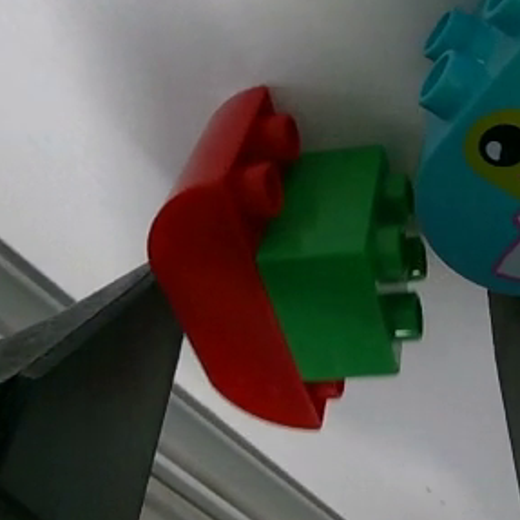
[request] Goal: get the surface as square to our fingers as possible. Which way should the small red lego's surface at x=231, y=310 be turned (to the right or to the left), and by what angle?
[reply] turn it 5° to the right
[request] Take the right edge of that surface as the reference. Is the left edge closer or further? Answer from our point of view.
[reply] further
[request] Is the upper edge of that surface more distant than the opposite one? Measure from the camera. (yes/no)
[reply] no
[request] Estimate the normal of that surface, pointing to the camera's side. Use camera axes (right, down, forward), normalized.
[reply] x=-0.20, y=0.66, z=-0.72
